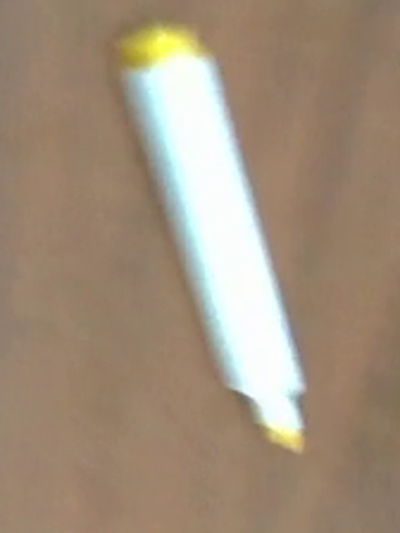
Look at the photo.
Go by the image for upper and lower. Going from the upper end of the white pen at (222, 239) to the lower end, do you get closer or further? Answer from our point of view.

Further

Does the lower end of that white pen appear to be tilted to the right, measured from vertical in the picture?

Yep

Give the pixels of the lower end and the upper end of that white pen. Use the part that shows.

(291, 453) and (152, 24)

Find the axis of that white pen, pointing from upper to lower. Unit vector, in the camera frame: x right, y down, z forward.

x=0.29, y=0.86, z=0.42

